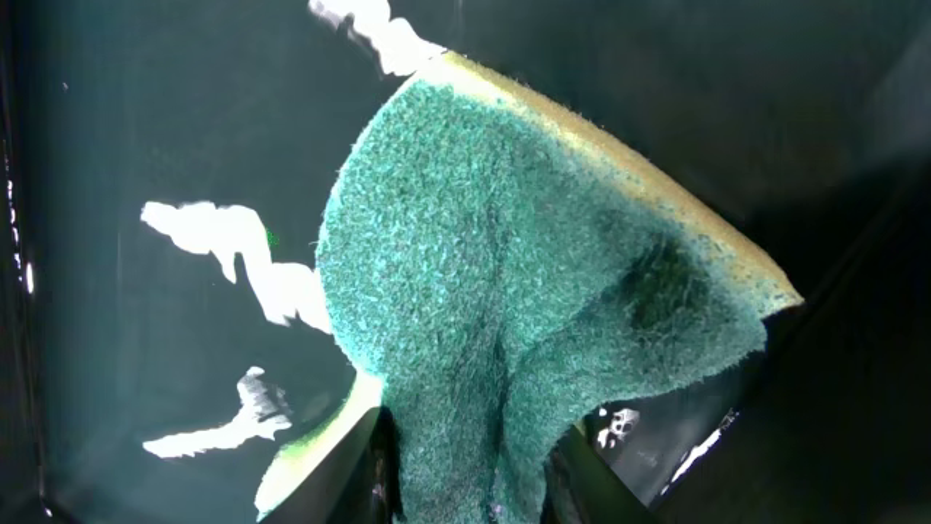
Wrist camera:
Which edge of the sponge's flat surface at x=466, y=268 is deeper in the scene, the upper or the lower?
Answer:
the lower edge
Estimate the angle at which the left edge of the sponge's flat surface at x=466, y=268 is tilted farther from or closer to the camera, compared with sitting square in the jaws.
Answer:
4 degrees farther from the camera
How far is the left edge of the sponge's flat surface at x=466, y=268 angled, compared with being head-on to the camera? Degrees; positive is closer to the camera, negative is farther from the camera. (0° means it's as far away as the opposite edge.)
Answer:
-4
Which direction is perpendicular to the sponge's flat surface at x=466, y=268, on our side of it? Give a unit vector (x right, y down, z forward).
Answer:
x=-0.06, y=0.30, z=-0.95
